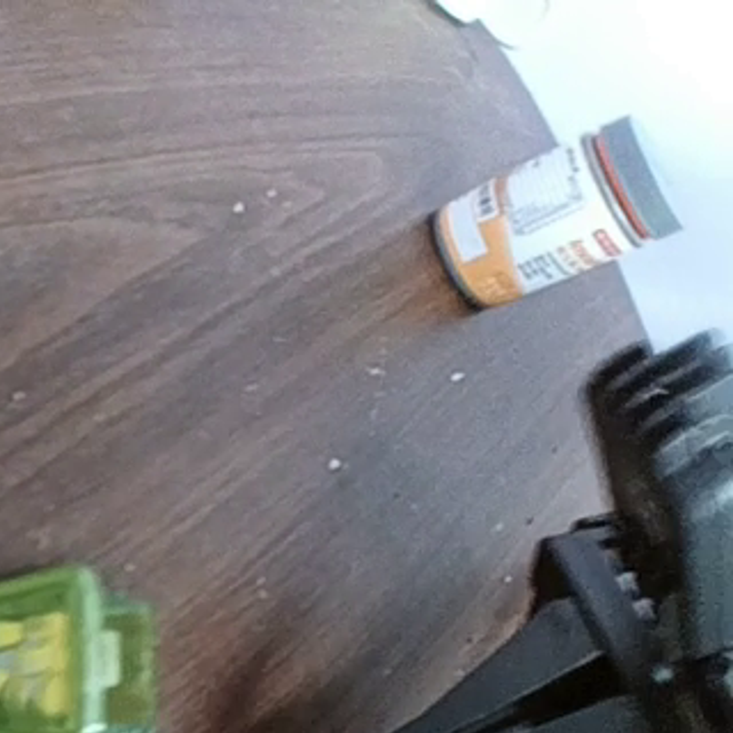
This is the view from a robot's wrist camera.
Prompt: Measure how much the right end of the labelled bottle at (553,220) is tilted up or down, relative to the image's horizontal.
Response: up by 24°

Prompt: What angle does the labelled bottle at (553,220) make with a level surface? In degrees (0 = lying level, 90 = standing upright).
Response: 89°

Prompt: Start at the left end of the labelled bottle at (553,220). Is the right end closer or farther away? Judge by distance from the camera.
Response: closer

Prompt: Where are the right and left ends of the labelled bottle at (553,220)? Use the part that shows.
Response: (663,174) and (446,268)

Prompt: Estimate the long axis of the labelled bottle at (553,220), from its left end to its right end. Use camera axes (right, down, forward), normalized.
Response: (0.78, -0.31, -0.54)

